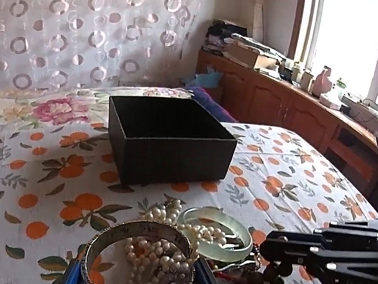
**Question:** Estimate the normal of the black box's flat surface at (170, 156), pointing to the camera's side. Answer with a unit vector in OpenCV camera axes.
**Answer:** (0.34, 0.51, -0.79)

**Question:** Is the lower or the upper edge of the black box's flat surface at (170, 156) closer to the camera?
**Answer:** upper

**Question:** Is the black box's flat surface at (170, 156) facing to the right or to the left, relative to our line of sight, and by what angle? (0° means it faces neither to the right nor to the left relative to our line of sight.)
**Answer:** right by 20°

